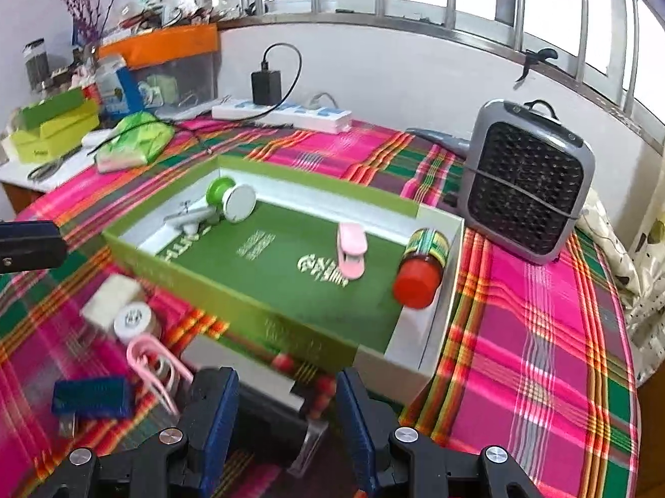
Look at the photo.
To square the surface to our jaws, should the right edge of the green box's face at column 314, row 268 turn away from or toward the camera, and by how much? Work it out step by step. Normal (right, down, forward): (0.08, -0.76, -0.64)
Line between the fingertips: (0.99, 0.02, 0.15)
Result: turn it away from the camera by 2°
